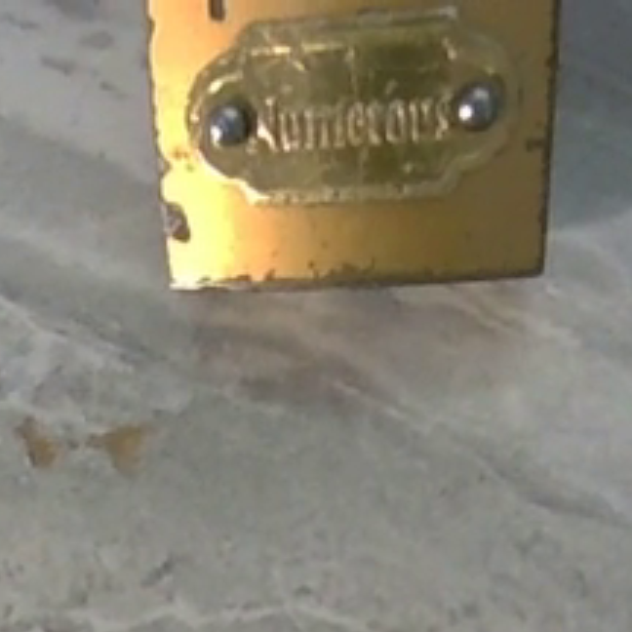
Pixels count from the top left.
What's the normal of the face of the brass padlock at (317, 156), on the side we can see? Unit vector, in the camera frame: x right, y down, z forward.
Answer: [-0.11, 0.11, -0.99]
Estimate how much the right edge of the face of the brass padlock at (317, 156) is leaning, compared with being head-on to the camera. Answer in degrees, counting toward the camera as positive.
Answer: 6
